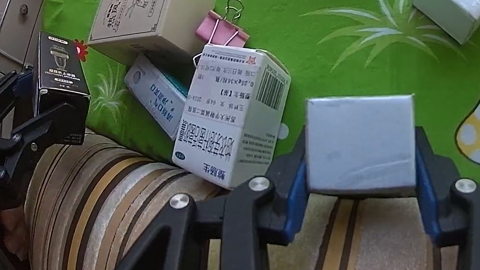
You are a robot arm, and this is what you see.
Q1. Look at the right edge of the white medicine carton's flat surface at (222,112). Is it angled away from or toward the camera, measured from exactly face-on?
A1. toward

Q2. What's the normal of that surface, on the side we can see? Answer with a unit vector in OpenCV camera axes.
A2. x=-0.52, y=-0.12, z=-0.85

